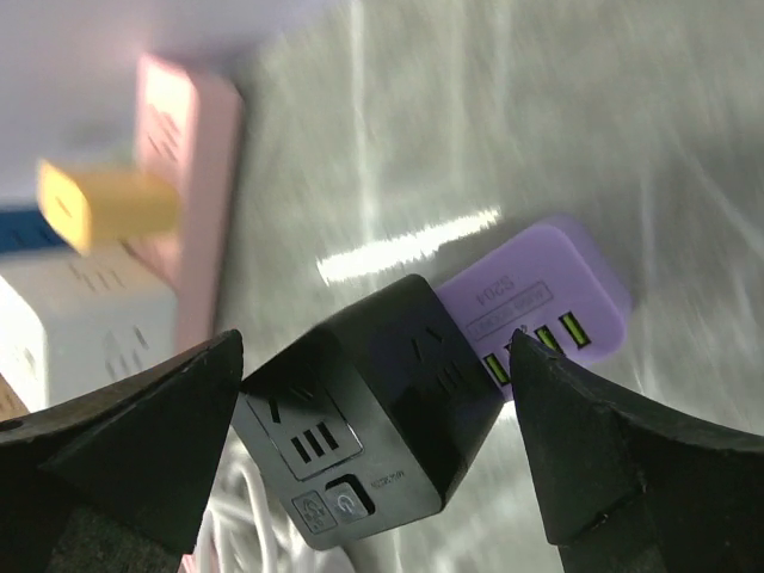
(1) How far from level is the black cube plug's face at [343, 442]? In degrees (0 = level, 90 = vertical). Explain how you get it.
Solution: Normal (right, down, forward): [-0.43, 0.21, -0.88]
Up: [-0.48, 0.24, -0.84]
Result: 4°
